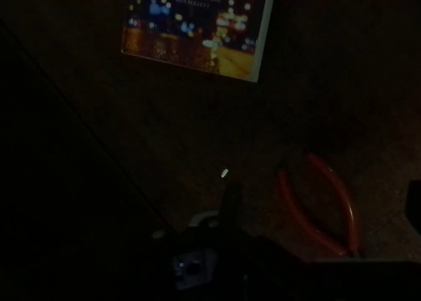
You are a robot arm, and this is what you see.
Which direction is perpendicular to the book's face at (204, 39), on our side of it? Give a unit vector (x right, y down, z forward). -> (-0.35, 0.15, -0.92)
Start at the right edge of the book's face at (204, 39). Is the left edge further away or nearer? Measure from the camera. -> further away
